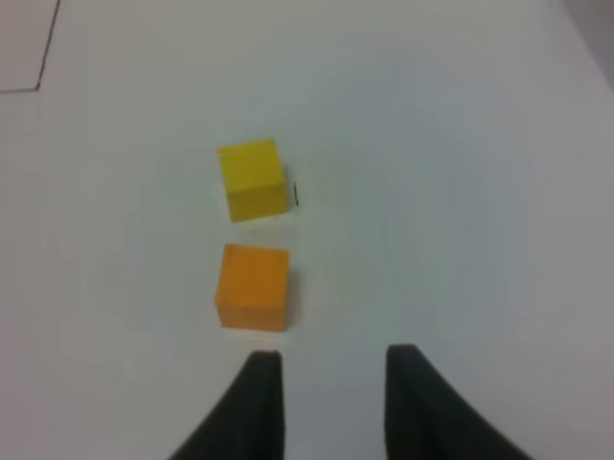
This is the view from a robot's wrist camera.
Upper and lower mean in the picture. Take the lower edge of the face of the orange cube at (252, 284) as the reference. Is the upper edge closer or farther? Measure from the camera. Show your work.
Normal (right, down, forward): (0.05, -0.56, -0.83)
Result: Farther
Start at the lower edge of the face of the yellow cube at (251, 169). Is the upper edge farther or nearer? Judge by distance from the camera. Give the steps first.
Normal (right, down, forward): (0.02, -0.55, -0.83)
Result: Farther
